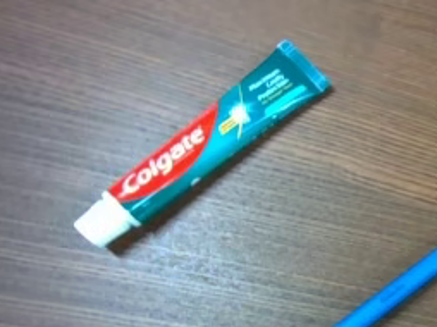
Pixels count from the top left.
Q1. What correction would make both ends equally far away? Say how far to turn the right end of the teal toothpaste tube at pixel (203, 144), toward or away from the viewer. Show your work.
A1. Ends: right (313, 60); left (84, 236)
Axis, left to right (right, down, forward): (0.75, -0.65, 0.12)
Result: turn it toward the viewer by 7°

